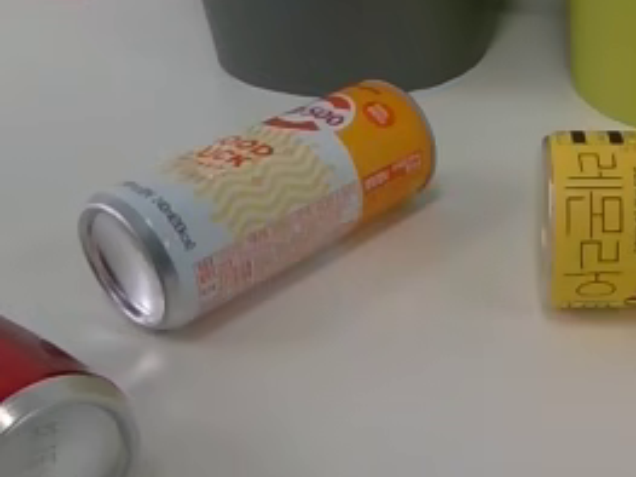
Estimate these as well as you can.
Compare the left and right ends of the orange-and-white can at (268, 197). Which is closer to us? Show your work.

Ends: right (425, 119); left (100, 282)
Axis, left to right (right, down, forward): (0.72, -0.42, 0.55)
Result: the left end

